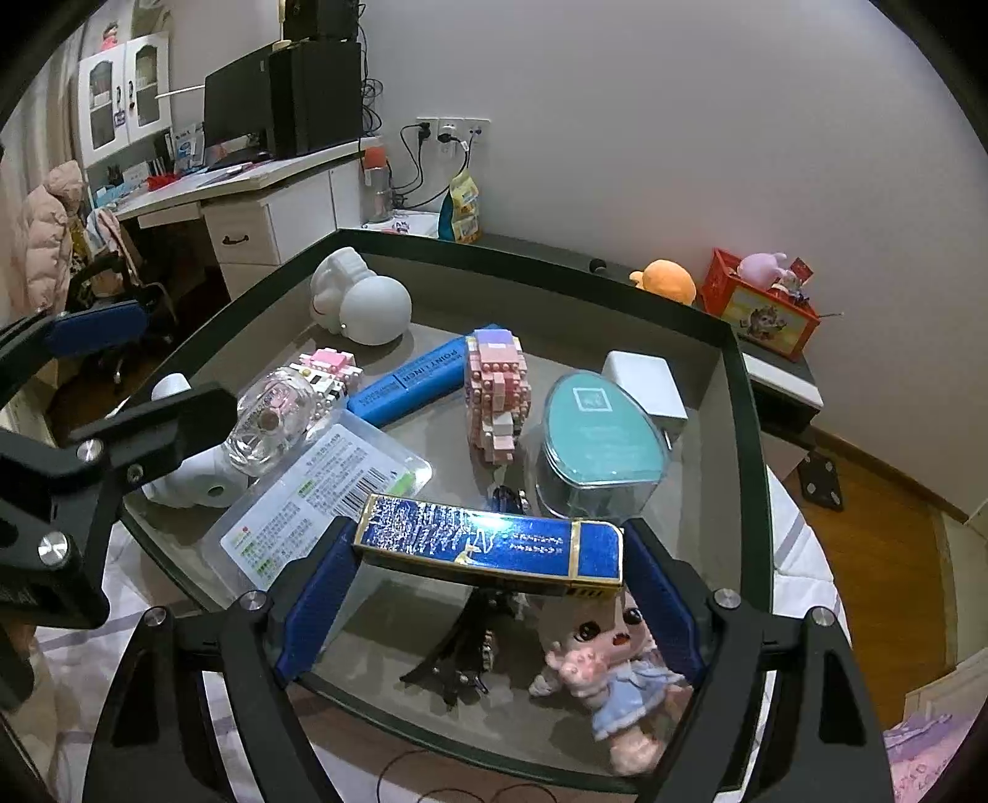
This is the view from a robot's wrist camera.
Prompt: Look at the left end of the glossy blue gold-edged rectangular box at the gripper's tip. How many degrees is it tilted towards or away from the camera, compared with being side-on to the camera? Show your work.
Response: Ends: left column 358, row 521; right column 624, row 570
Axis, right to left (right, down, forward): x=-0.98, y=-0.13, z=0.17
Result: 7 degrees away from the camera.

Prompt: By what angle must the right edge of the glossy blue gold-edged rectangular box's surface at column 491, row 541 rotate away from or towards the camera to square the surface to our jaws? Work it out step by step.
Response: Normal (right, down, forward): x=-0.04, y=-0.68, z=-0.73
Line between the fingertips: x=1.00, y=0.00, z=0.02
Result: Turn it 3 degrees away from the camera.

